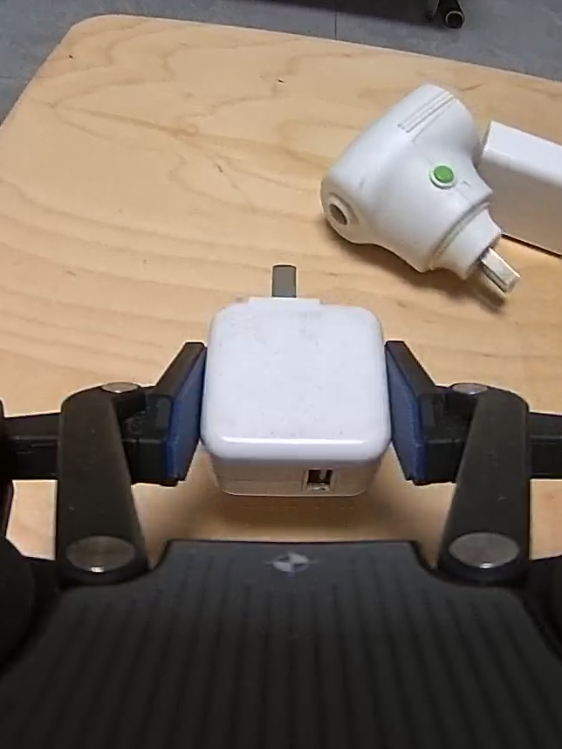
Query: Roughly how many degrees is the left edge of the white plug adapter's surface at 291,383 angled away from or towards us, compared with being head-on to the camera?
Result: 0°
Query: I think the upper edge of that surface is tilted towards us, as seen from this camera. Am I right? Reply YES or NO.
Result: NO
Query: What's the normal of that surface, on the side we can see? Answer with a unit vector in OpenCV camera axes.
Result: (-0.02, -0.59, -0.81)
